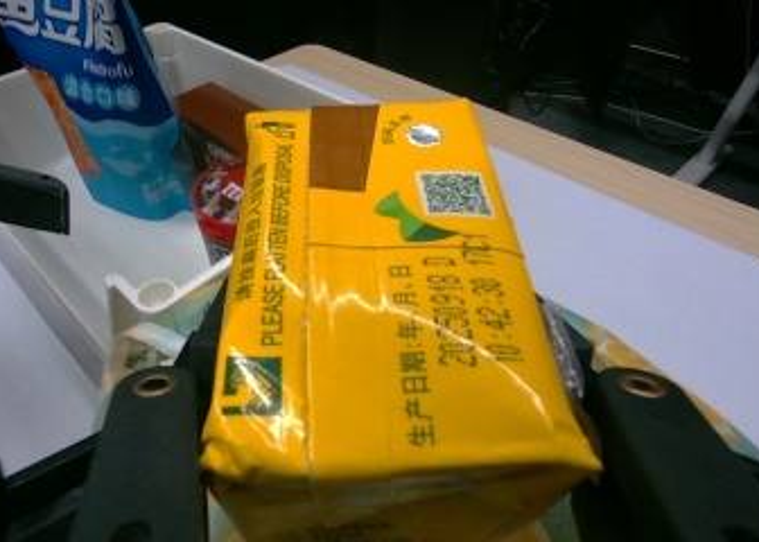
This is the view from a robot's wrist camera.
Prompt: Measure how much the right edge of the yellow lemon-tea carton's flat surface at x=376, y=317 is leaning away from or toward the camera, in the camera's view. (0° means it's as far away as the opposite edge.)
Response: Away from the camera by 2°

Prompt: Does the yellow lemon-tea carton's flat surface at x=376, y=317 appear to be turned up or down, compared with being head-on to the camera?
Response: Up

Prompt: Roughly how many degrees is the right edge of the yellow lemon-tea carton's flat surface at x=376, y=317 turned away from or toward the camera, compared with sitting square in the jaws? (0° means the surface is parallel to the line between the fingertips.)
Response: Toward the camera by 3°

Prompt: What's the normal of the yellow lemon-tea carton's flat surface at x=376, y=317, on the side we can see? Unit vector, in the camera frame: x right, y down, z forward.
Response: (0.04, -0.60, -0.80)

